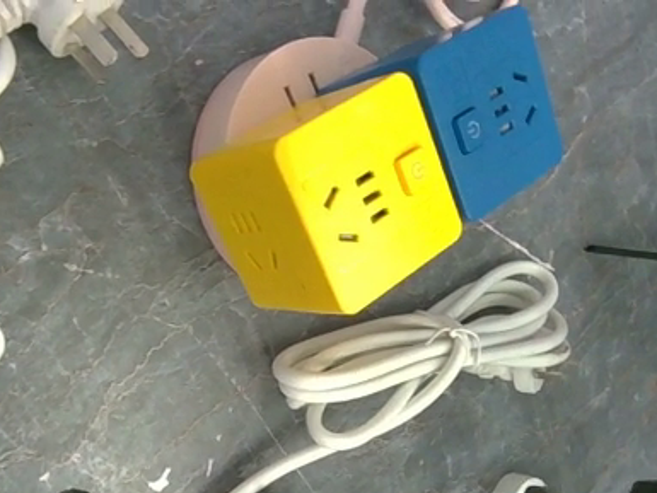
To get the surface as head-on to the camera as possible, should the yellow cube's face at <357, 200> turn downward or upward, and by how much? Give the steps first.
Normal (right, down, forward): [0.56, -0.02, -0.83]
Result: Turn it 4° down
